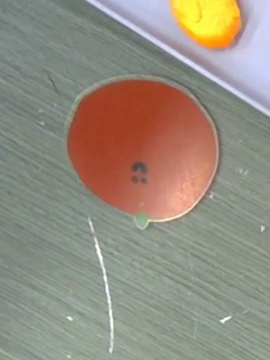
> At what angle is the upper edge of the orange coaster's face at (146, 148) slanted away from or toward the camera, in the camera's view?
9° away.
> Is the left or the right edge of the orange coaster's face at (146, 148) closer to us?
Right.
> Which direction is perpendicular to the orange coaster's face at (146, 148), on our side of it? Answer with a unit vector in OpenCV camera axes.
x=-0.45, y=-0.09, z=-0.89
